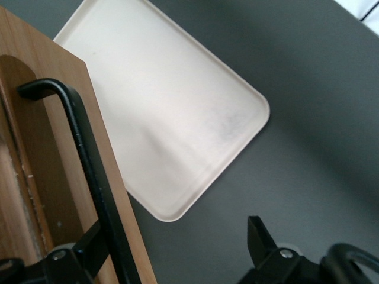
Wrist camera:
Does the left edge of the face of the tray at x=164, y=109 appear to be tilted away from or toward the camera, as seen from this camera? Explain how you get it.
Normal (right, down, forward): (-0.13, 0.02, -0.99)
Result: Away

